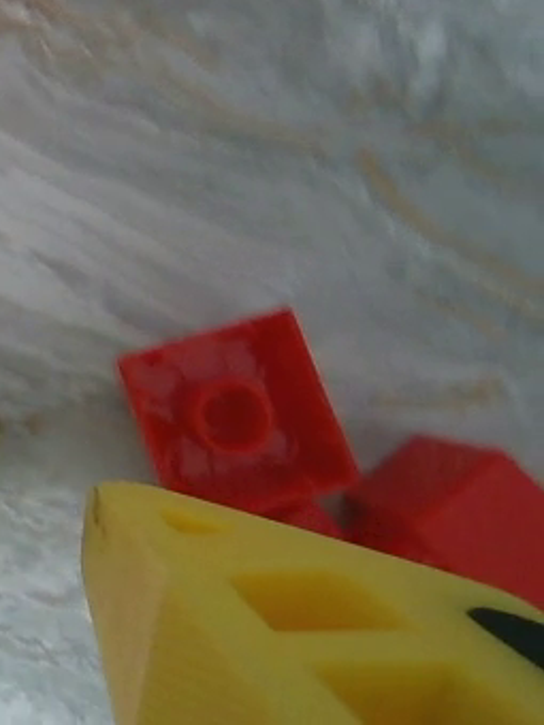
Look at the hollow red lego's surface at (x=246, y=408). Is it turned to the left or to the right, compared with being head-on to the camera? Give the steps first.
Normal (right, down, forward): (0.21, 0.06, -0.98)
Result: to the right
